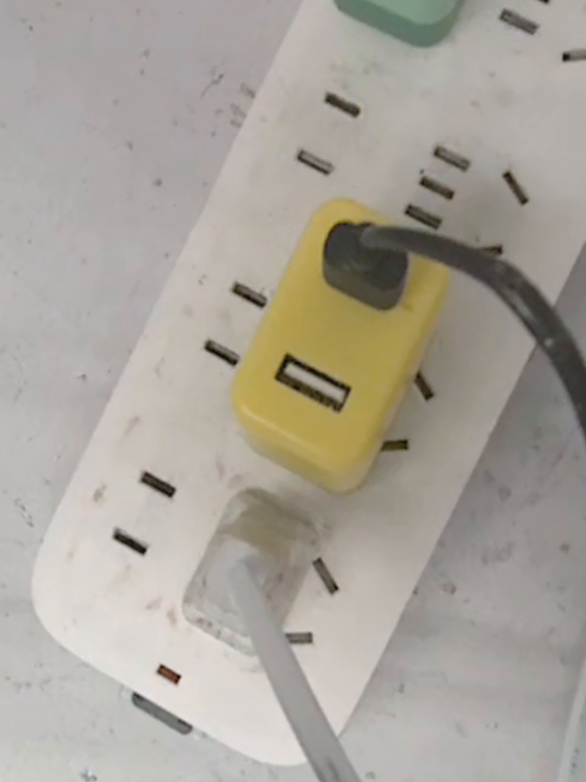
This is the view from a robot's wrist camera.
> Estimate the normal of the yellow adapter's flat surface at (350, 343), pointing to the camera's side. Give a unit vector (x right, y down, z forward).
[-0.08, -0.13, -0.99]
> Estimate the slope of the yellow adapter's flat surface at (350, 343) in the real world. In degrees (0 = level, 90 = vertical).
2°
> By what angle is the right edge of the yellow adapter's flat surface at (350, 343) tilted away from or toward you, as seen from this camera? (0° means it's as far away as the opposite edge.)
toward by 2°
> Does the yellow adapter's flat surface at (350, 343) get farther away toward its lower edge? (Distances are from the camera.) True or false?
false
